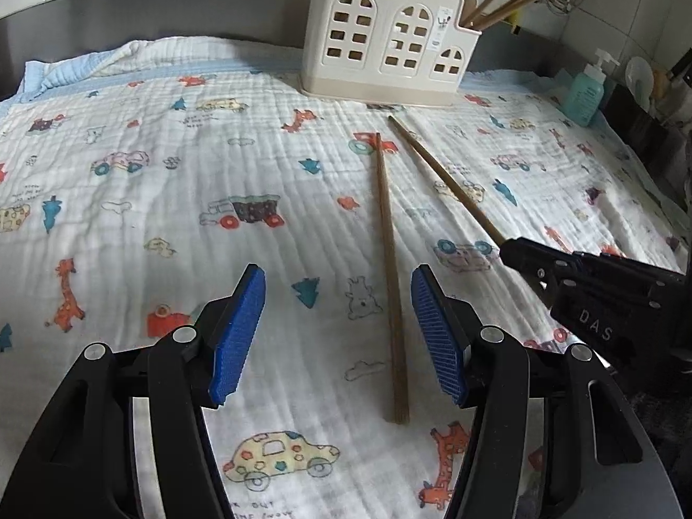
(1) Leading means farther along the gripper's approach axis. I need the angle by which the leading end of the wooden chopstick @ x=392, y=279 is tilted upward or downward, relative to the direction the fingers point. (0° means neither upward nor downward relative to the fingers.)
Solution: 29 degrees up
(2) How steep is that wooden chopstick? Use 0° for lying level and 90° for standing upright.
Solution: 1 degree
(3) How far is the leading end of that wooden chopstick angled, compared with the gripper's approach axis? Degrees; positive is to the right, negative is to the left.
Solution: 1
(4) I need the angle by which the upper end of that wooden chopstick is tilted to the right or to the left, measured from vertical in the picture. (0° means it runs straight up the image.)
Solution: 5 degrees left
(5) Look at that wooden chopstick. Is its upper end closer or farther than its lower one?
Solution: farther
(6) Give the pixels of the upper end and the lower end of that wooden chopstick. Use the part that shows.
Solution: x=375, y=132 and x=402, y=424
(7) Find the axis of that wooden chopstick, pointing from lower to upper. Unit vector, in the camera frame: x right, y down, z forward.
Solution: [0.00, -0.83, 0.55]
